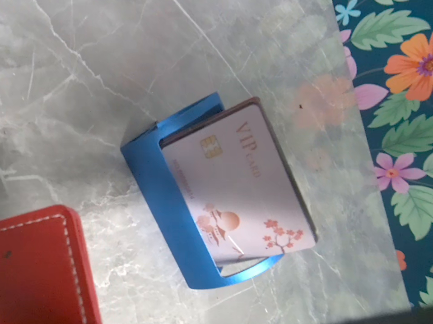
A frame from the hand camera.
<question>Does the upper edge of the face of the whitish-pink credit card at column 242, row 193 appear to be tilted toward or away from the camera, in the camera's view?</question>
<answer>Toward the camera.</answer>
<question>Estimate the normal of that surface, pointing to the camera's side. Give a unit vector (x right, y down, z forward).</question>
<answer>[0.05, 0.28, -0.96]</answer>
